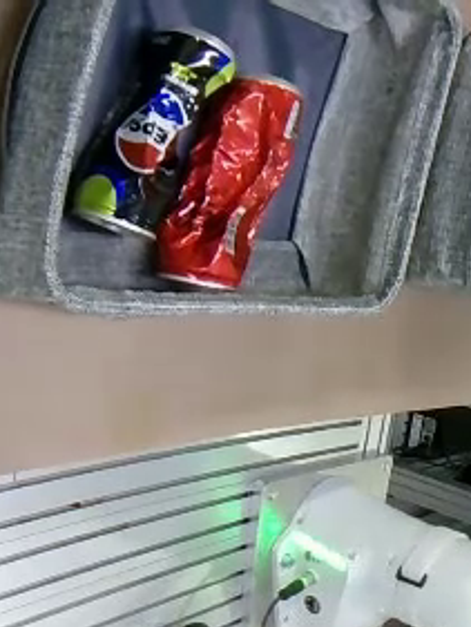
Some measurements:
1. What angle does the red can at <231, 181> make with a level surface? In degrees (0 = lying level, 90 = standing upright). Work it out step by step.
Ends: lower <188, 285>; upper <278, 79>
Axis, upper to lower (right, down, forward): [-0.34, 0.94, 0.00]
Up: [0.70, 0.20, -0.69]
Result: 3°
